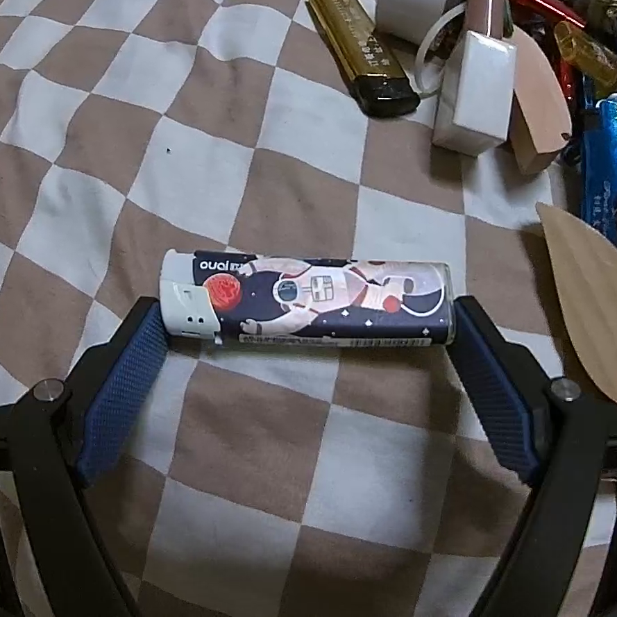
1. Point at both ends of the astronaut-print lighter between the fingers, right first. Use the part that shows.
x=456, y=306 and x=158, y=293
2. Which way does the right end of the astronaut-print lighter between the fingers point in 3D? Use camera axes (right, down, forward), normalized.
(1.00, 0.05, 0.03)
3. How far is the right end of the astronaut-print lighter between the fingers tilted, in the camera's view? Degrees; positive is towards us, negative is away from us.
-2
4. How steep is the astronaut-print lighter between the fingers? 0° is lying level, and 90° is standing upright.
0°
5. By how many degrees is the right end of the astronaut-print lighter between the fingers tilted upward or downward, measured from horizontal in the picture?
Down by 3°
